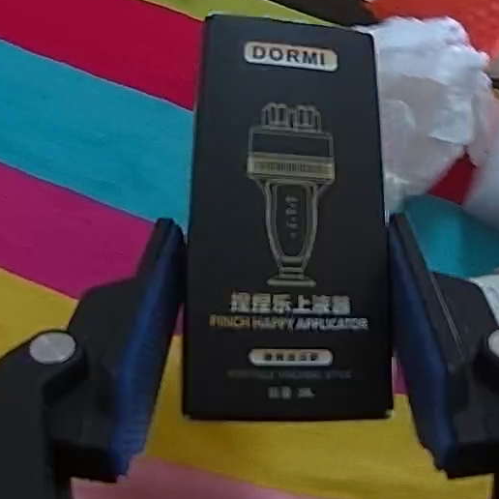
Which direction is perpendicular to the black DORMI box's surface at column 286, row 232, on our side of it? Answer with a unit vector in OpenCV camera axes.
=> (0.12, -0.14, -0.98)
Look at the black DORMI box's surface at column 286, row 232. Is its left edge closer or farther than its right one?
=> closer
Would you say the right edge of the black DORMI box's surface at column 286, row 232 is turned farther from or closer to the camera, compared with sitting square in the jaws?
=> farther
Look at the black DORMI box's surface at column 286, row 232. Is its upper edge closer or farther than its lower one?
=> farther
